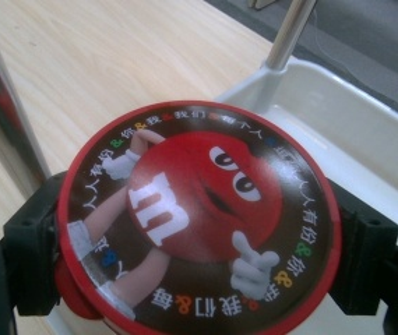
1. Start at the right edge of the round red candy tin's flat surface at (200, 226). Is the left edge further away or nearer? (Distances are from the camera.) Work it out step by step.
Normal (right, down, forward): x=0.16, y=-0.52, z=-0.84
Result: Nearer.
